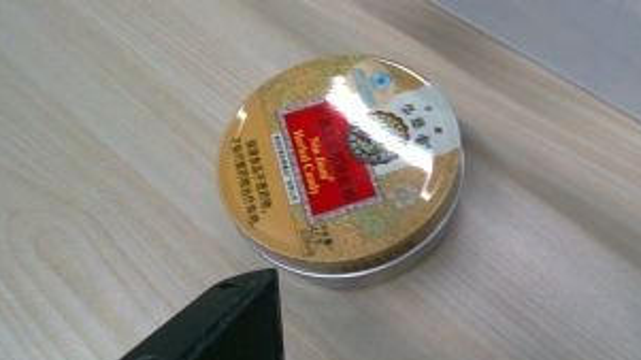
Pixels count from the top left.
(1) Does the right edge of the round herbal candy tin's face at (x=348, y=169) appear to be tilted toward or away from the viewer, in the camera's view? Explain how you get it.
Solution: Normal (right, down, forward): [-0.24, -0.50, -0.83]
Result: Toward.
